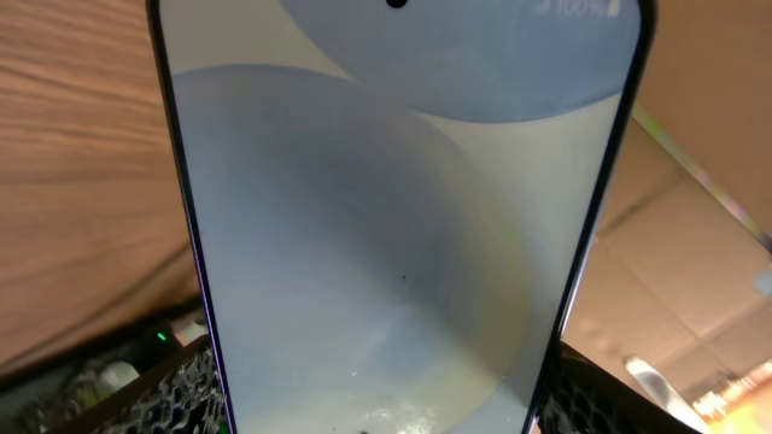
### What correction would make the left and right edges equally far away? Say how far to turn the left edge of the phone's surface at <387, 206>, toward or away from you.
Turn it 2° toward me.

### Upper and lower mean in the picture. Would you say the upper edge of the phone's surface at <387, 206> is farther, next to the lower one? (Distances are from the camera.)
No.

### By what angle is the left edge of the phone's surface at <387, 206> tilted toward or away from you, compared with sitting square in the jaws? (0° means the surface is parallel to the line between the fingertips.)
2° away.

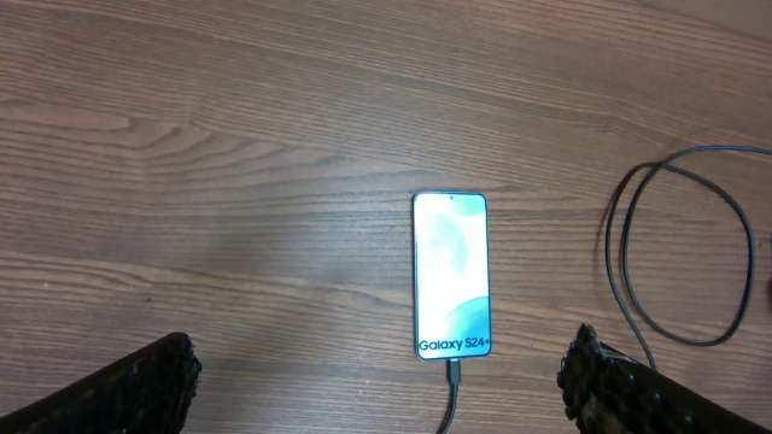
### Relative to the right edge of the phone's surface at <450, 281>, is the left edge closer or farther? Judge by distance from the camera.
Closer.

